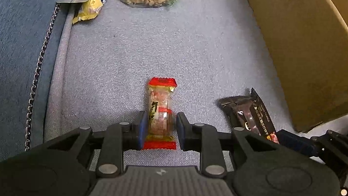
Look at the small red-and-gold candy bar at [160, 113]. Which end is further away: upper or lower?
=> Upper
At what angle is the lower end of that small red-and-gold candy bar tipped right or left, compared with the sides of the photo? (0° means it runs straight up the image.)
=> Right by 1 degree
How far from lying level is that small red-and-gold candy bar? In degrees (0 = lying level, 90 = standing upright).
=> 3 degrees
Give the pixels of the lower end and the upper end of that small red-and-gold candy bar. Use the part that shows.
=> [161, 150] and [160, 77]
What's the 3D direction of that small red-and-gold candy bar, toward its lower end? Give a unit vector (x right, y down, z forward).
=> [0.04, 0.93, -0.35]
